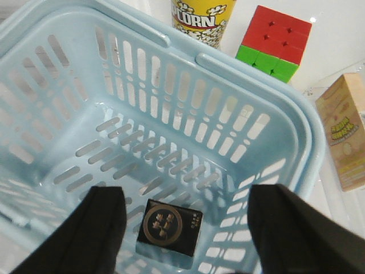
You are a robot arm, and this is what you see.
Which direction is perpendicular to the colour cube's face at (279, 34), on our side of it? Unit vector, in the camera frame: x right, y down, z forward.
[0.07, -0.38, -0.92]
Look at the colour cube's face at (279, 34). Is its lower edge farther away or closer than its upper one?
closer
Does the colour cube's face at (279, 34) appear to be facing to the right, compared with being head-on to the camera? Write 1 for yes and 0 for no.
1
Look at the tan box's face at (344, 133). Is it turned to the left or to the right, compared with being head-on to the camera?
left
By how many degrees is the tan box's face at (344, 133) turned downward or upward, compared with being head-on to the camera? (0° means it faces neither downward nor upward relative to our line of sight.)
down by 4°
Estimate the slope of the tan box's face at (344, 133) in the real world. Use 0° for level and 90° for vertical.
89°
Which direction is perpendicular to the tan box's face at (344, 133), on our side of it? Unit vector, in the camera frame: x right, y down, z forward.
[-0.99, 0.04, -0.13]
